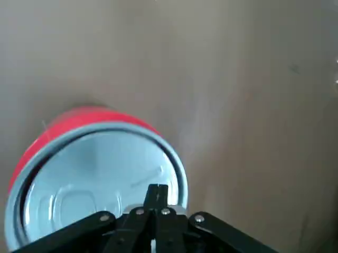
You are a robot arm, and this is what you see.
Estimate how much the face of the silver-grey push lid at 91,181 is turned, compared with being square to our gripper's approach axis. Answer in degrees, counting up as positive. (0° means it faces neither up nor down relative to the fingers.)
-2
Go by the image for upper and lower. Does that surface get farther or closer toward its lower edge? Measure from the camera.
Farther.
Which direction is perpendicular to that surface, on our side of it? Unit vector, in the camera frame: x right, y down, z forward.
[0.41, 0.12, -0.90]
